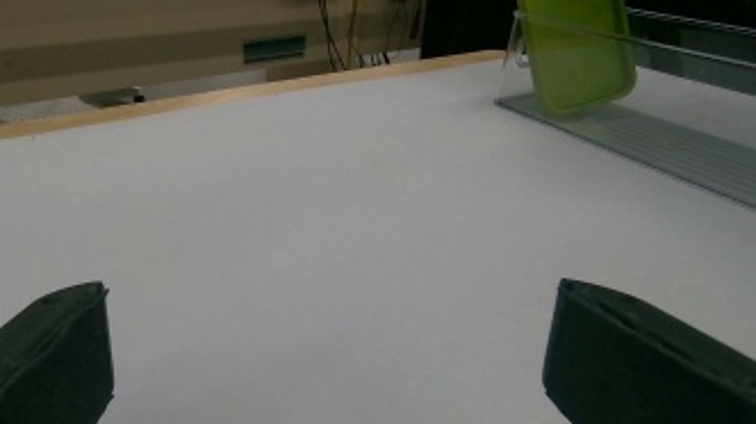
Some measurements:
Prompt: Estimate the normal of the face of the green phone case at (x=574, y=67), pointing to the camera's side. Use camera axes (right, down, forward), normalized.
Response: x=-0.79, y=0.22, z=-0.57

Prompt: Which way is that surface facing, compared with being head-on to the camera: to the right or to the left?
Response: to the left

